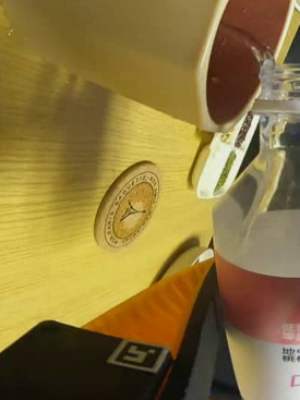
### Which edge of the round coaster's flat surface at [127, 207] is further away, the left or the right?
the right edge

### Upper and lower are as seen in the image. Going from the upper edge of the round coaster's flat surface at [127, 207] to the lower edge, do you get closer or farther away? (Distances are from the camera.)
farther away

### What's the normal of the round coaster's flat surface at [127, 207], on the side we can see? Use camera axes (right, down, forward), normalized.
x=0.81, y=0.31, z=-0.50

